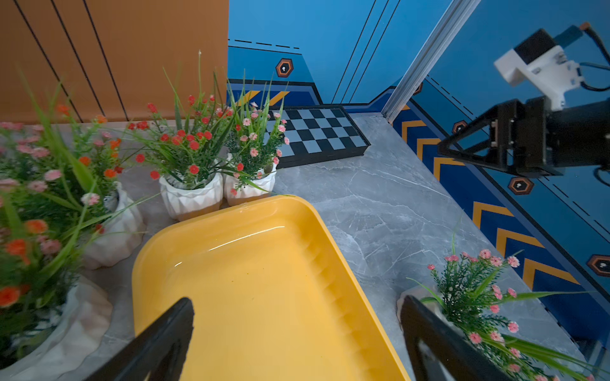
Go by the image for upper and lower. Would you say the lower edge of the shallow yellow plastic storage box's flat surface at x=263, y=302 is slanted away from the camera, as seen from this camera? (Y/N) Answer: N
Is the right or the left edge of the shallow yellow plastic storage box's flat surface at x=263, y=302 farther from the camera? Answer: the right edge
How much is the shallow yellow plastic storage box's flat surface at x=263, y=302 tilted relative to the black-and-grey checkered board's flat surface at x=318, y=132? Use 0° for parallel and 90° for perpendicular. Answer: 2°
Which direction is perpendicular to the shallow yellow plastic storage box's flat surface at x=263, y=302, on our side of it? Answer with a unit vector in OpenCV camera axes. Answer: [0.30, -0.55, -0.78]
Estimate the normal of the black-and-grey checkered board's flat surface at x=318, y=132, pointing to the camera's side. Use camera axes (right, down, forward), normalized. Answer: [0.31, -0.57, -0.76]
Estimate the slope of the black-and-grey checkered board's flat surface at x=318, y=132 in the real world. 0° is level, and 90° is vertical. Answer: 1°
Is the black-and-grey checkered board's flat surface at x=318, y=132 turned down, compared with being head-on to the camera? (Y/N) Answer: N
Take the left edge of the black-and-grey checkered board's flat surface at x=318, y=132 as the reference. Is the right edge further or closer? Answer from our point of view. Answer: further
